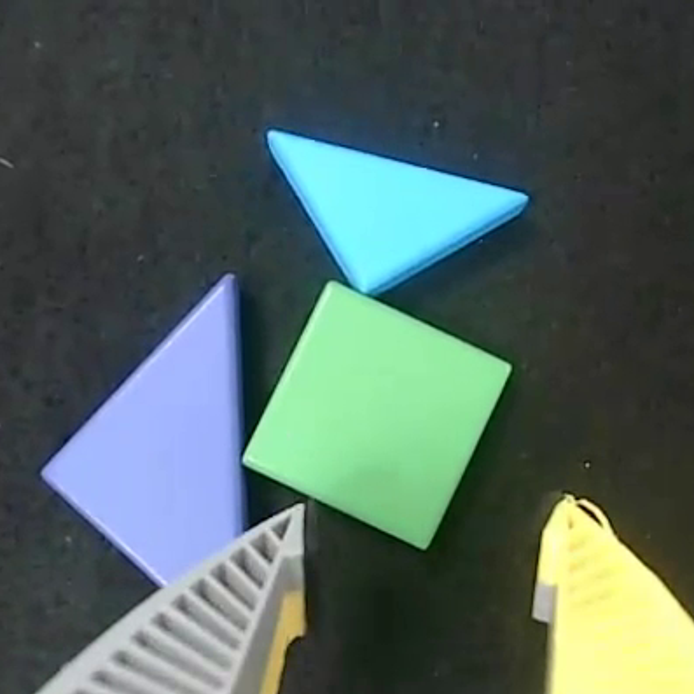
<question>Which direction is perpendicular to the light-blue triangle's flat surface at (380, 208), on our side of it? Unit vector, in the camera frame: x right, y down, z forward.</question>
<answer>[-0.03, -0.15, -0.99]</answer>
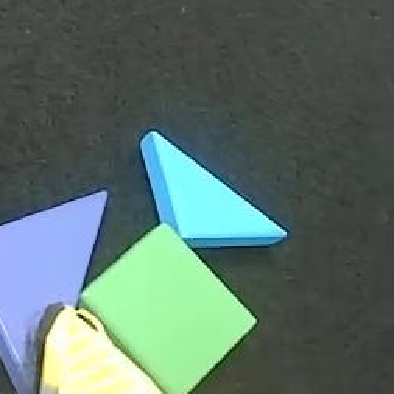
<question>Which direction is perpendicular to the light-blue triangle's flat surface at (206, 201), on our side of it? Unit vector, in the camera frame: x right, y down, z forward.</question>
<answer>[0.51, -0.40, -0.76]</answer>
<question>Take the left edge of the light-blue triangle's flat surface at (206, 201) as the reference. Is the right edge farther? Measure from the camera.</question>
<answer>Yep</answer>
